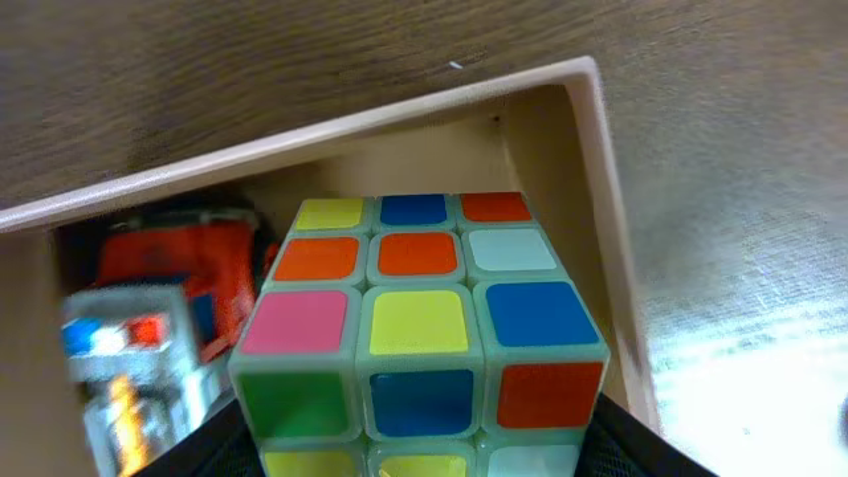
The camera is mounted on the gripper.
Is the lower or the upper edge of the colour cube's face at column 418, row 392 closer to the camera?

the upper edge

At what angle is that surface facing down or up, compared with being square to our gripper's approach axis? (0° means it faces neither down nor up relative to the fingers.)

down by 2 degrees

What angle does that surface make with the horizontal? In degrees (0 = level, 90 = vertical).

18 degrees

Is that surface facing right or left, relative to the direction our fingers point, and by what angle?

right by 2 degrees

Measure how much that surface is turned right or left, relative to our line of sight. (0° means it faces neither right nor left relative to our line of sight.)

right by 1 degree

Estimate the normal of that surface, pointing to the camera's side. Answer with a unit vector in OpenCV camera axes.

[0.03, 0.47, -0.88]

